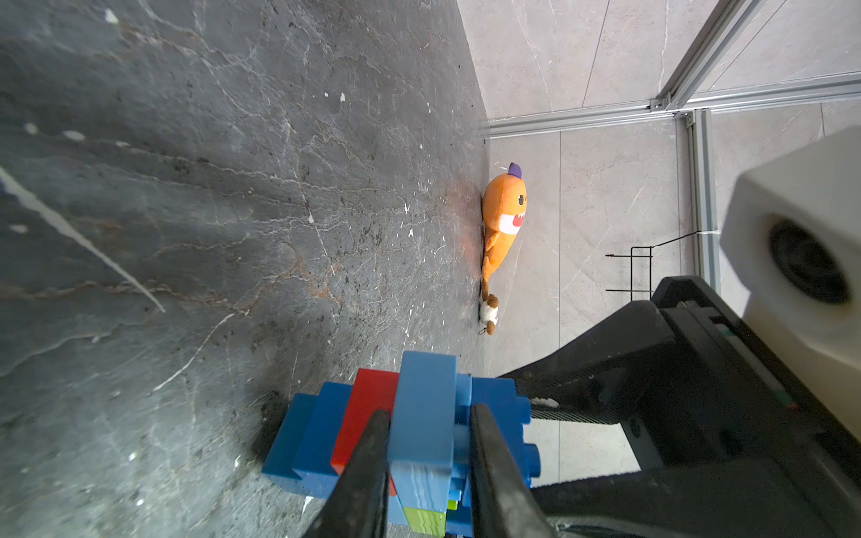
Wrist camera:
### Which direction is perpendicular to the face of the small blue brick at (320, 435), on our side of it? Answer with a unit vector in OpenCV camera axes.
(-0.01, -0.70, -0.72)

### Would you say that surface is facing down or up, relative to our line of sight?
up

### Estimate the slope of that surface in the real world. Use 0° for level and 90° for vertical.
78°

